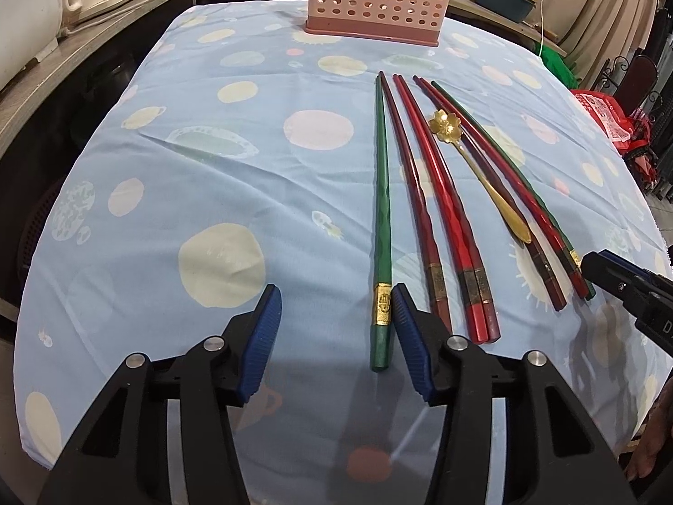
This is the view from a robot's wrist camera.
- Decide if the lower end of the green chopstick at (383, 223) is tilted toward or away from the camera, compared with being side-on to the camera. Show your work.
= Ends: lower (378, 371); upper (378, 75)
Axis, upper to lower (right, down, forward): (-0.09, 0.89, -0.45)
Result: Toward the camera.
